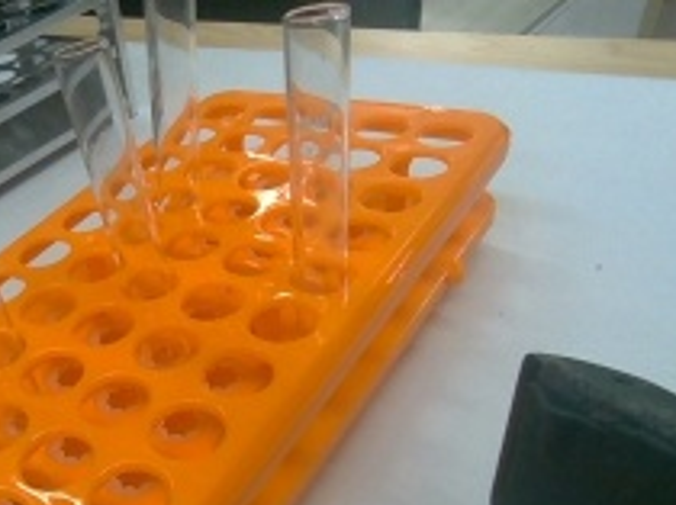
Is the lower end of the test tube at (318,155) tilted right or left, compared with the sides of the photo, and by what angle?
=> Right by 2 degrees
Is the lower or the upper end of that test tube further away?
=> Lower
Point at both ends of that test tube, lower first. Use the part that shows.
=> (322,292) and (314,4)
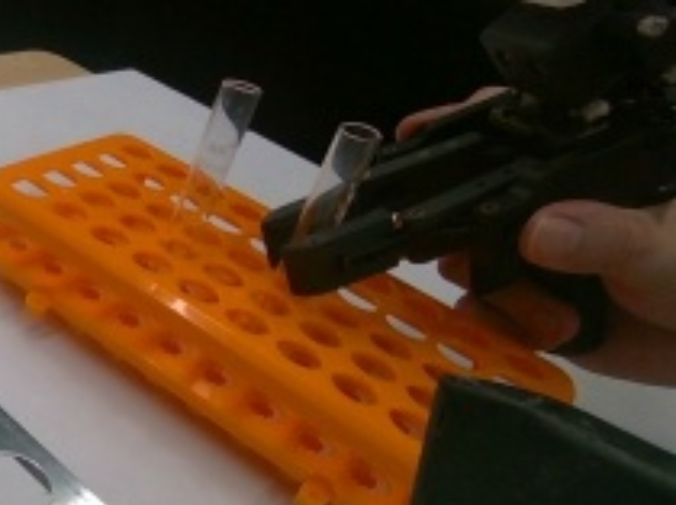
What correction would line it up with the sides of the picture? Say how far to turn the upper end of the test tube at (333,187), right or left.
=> Turn it left by 30 degrees
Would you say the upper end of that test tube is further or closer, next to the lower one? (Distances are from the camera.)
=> Closer
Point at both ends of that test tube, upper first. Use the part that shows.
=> (369,126) and (301,245)
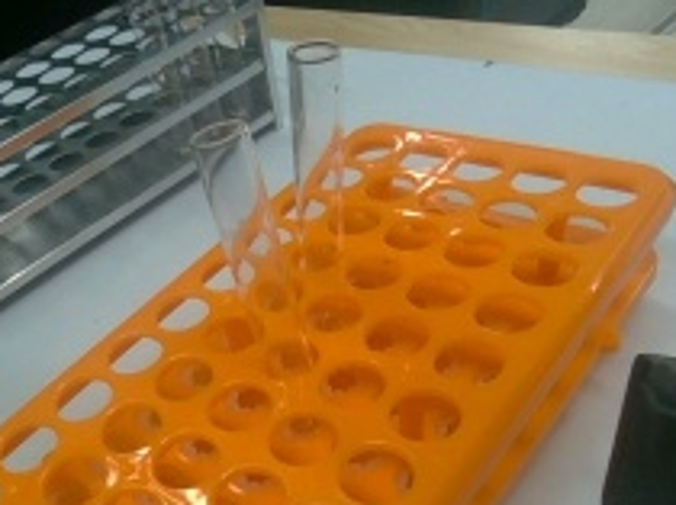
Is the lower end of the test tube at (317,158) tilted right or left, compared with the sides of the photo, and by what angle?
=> 0 degrees
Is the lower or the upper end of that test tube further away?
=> Lower
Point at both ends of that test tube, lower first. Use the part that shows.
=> (317,265) and (317,40)
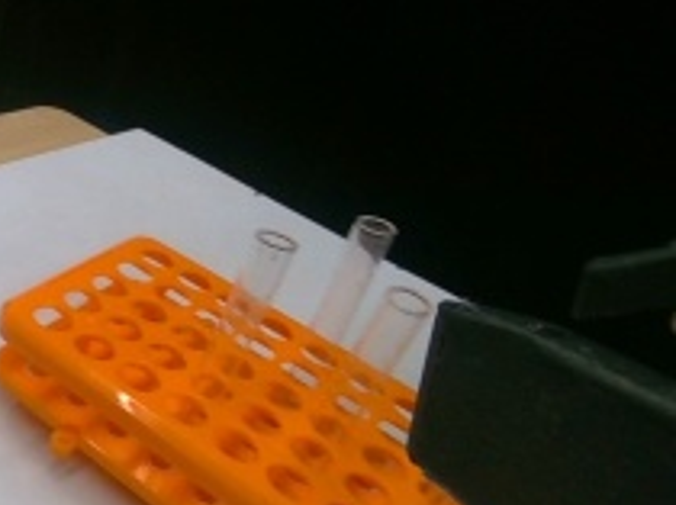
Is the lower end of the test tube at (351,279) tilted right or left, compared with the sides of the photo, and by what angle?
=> Left by 25 degrees
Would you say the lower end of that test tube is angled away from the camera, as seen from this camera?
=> Yes
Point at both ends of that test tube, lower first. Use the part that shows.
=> (323,338) and (379,217)
